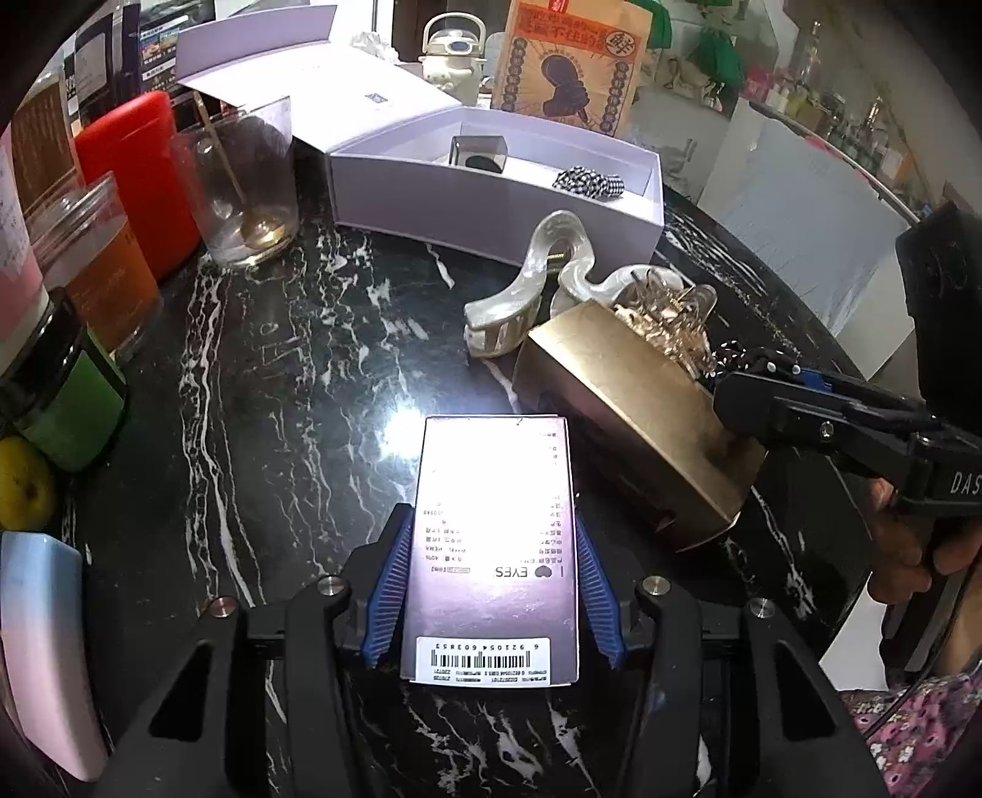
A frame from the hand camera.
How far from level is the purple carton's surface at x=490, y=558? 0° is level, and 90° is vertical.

6 degrees.

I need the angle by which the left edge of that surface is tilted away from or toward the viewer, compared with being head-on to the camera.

0 degrees.

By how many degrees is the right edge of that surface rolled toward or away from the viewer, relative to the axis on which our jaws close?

Toward the viewer by 1 degree.

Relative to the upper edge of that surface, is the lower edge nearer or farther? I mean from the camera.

Nearer.

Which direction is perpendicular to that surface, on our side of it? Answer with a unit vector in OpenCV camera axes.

(0.00, -0.57, -0.82)

